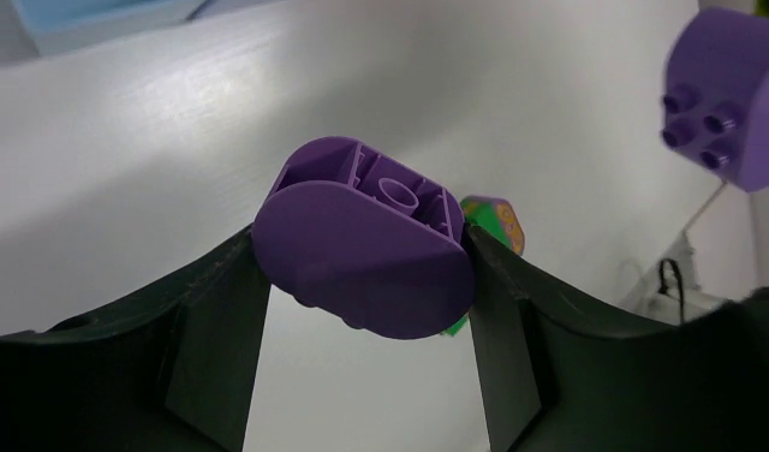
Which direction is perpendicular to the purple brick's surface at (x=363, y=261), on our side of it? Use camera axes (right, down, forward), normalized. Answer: [-0.03, 0.53, -0.85]
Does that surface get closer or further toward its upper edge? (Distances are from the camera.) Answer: closer
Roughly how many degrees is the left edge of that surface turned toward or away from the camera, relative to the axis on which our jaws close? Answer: away by 1 degree
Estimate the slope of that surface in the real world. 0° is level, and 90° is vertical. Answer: 41 degrees
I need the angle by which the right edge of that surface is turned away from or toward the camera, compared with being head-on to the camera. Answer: toward by 5 degrees
